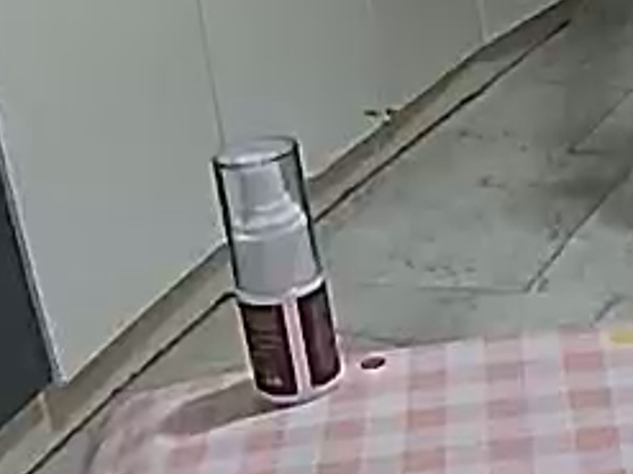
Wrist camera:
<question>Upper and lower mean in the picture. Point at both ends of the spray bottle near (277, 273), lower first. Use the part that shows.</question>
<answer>(302, 402) and (253, 145)</answer>
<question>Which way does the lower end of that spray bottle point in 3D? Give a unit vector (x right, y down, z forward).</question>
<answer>(0.18, 0.97, 0.18)</answer>
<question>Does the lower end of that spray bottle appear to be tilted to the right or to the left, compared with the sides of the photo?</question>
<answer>right</answer>
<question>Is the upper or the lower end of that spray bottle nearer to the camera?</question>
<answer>upper</answer>
